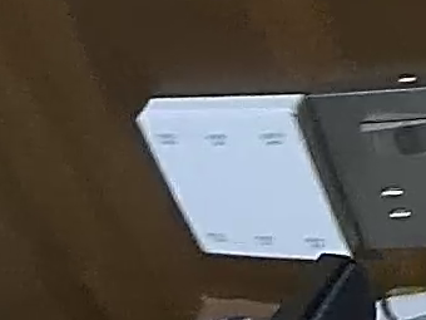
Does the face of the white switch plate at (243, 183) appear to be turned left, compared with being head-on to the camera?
yes
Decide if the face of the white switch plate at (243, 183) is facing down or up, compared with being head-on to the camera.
down
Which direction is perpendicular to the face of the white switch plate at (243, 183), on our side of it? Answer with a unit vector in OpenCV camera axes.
[-0.45, 0.63, -0.64]
